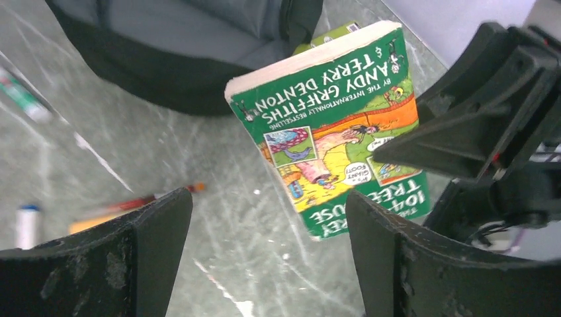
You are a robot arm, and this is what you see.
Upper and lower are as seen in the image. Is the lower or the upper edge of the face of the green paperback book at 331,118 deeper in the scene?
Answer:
Lower
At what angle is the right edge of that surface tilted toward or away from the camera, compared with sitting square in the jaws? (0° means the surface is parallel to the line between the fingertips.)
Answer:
4 deg away
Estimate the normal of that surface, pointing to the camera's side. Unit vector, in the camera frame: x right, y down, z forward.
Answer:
(0.06, 0.67, -0.74)
